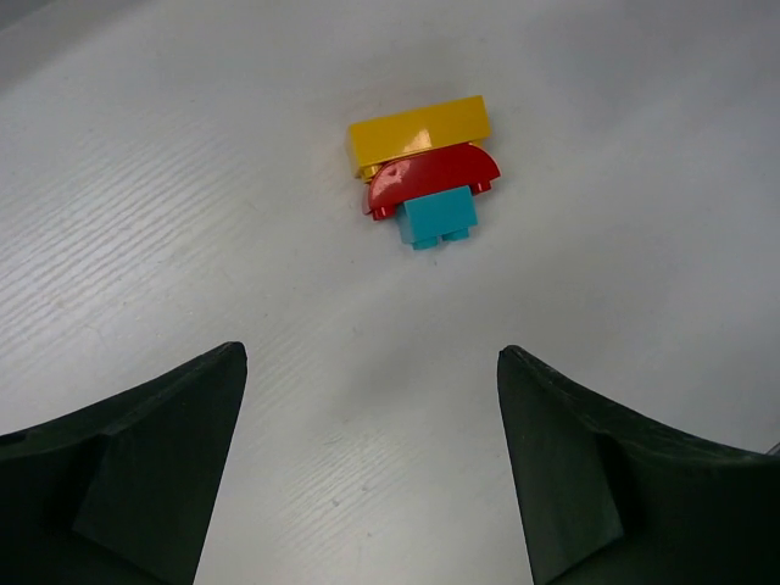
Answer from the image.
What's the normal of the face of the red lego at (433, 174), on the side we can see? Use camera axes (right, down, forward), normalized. x=0.15, y=0.08, z=-0.99
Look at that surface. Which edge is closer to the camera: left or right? The left edge
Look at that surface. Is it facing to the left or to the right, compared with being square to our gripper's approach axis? To the right
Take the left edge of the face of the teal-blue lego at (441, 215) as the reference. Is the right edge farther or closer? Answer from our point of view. Farther
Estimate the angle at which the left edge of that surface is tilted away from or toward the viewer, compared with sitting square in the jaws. 9 degrees toward the viewer
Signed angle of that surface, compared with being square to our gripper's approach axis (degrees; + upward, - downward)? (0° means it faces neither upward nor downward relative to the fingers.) 43
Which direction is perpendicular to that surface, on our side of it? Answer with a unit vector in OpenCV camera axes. x=0.17, y=0.12, z=-0.98
